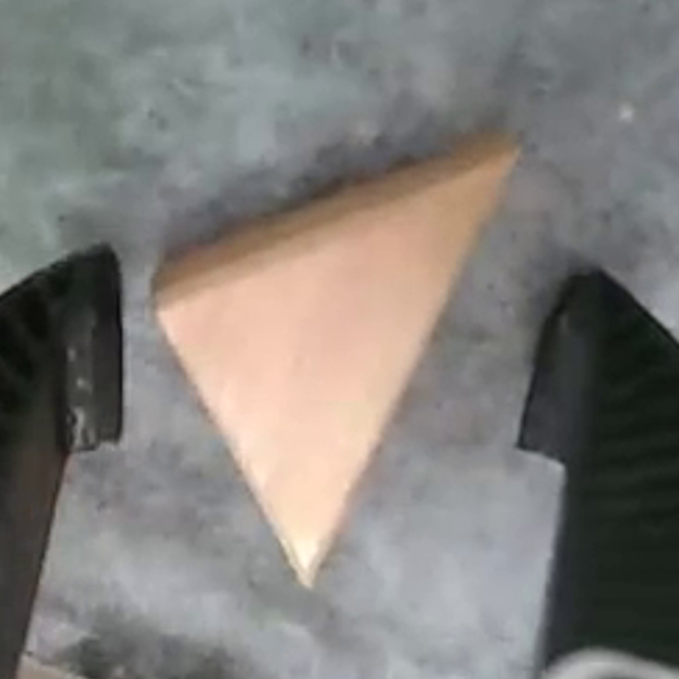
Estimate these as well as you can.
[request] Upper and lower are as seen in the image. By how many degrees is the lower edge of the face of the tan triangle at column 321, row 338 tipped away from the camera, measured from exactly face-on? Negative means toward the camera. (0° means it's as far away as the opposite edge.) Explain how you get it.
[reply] Normal (right, down, forward): [0.05, 0.55, -0.83]
Result: 33
